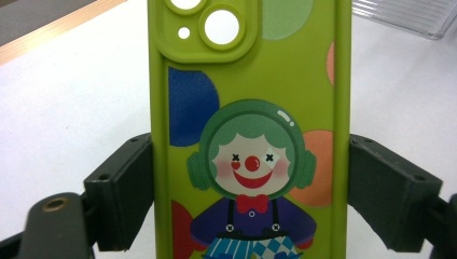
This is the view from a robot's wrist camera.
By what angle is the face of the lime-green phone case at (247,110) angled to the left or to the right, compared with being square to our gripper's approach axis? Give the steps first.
Normal (right, down, forward): [-0.01, 0.10, -0.99]
Fingers: [0.00, -0.30, 0.95]
Result: 0°.
